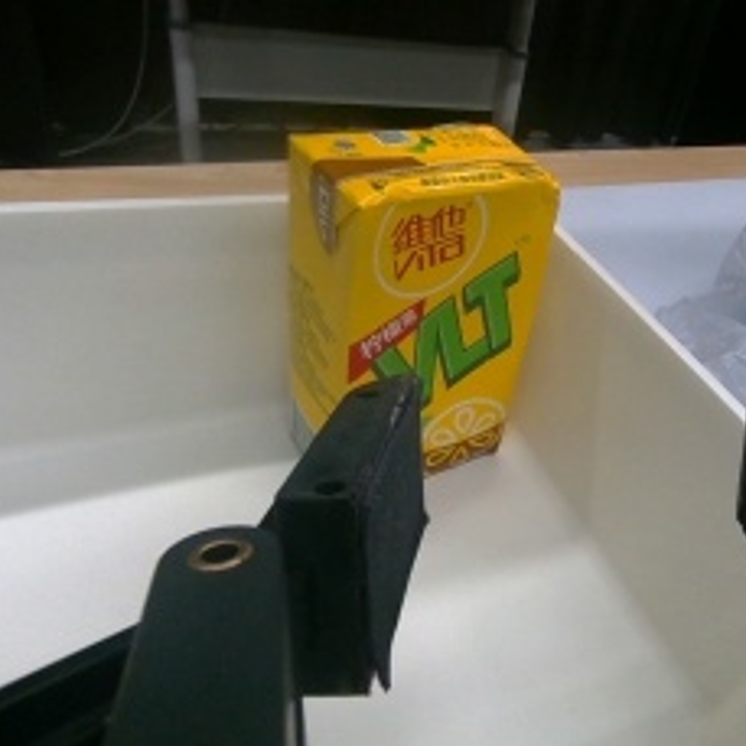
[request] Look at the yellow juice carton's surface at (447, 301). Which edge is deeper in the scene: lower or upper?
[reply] the lower edge
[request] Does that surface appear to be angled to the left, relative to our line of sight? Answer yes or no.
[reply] no
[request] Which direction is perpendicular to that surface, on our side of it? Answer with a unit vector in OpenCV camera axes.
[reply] [0.43, 0.57, -0.70]
